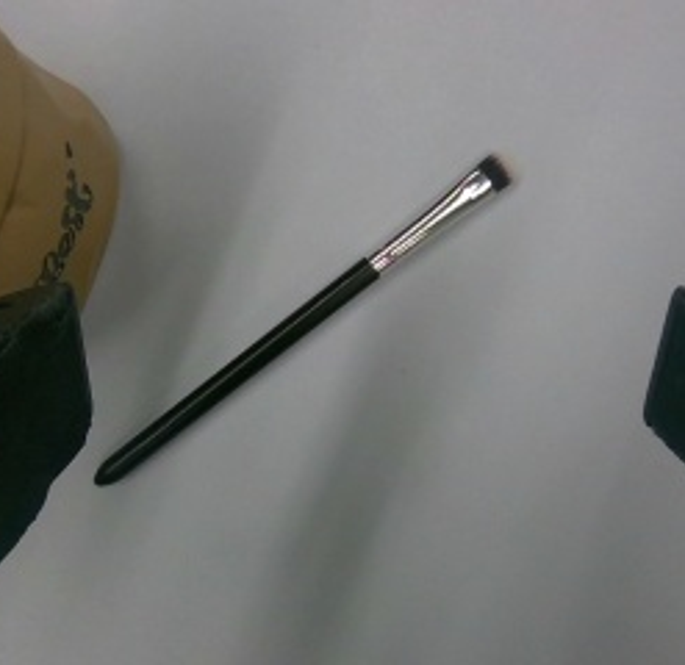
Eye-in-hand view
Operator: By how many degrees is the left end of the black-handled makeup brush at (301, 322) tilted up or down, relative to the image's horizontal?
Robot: 38° down
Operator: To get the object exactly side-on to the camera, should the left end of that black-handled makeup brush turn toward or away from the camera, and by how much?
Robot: turn it 3° toward the camera
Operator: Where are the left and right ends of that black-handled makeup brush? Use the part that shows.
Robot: (96, 481) and (504, 166)
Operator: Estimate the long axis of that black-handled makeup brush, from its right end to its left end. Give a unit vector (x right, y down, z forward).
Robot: (-0.79, 0.61, 0.01)
